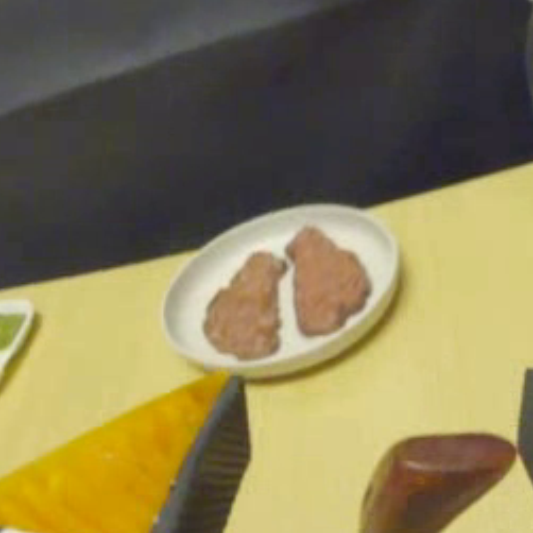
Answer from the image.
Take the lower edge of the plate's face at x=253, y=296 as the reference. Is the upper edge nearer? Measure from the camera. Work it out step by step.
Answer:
Normal (right, down, forward): x=-0.38, y=-0.71, z=-0.59
Result: No.
